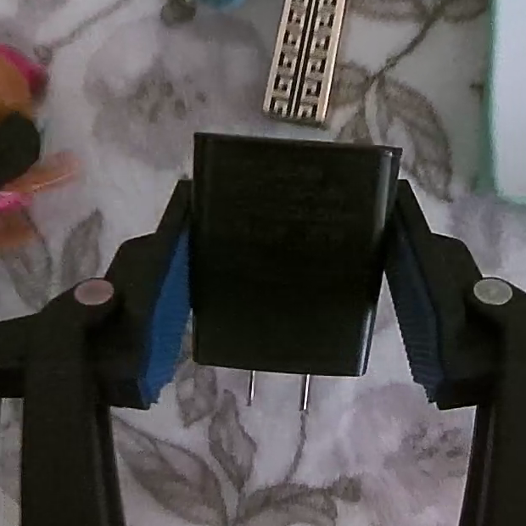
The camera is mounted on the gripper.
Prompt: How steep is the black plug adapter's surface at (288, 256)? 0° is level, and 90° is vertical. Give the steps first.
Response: Normal (right, down, forward): x=-0.12, y=0.35, z=-0.93
Up: x=-0.24, y=0.13, z=-0.96
Result: 14°

